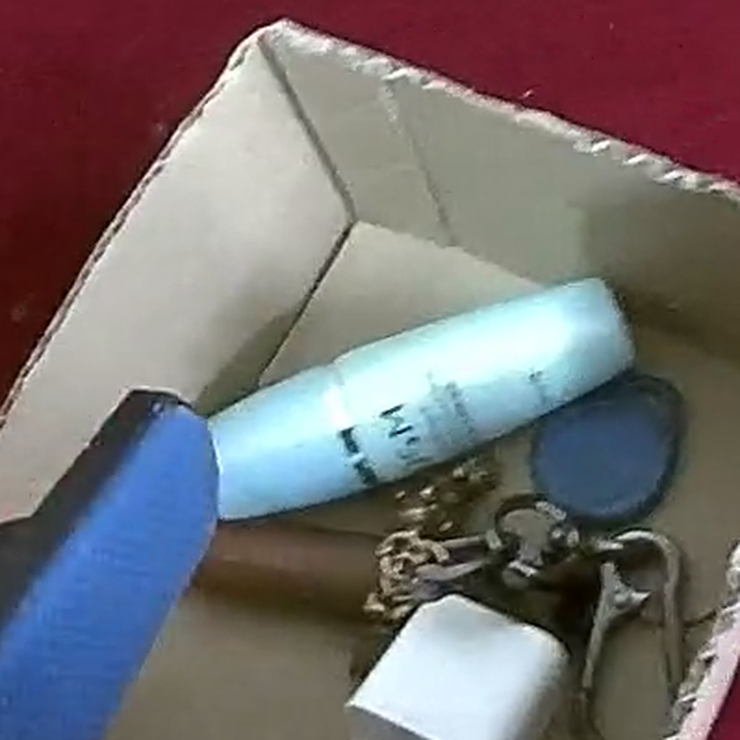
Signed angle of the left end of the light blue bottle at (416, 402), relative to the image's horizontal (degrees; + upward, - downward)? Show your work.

Ends: left (206, 486); right (624, 313)
Result: -22

